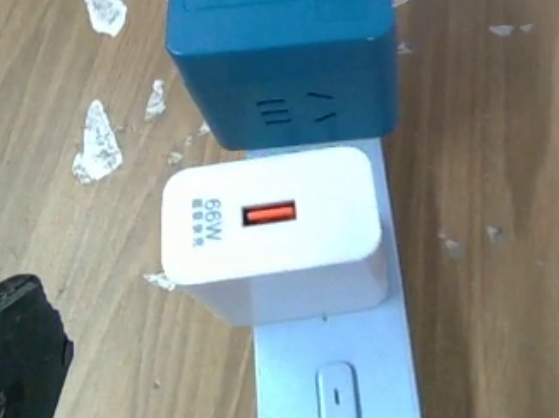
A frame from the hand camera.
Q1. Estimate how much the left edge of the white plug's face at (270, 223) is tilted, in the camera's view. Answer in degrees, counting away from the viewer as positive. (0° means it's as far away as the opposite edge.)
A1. 11

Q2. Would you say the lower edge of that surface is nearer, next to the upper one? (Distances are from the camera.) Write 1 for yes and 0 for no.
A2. 1

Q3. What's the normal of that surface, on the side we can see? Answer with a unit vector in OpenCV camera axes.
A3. (-0.16, -0.32, -0.93)

